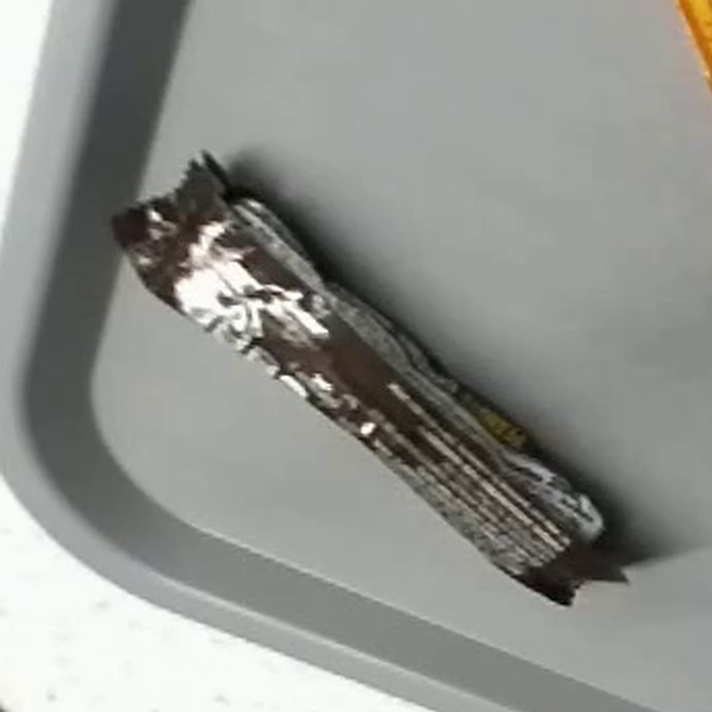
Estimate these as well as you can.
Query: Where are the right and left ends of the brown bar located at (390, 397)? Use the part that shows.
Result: (597, 573) and (146, 190)
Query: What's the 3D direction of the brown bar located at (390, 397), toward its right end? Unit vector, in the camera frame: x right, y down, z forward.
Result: (0.72, 0.69, 0.03)
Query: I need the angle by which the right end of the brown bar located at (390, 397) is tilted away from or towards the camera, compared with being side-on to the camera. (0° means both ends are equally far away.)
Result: 3° away
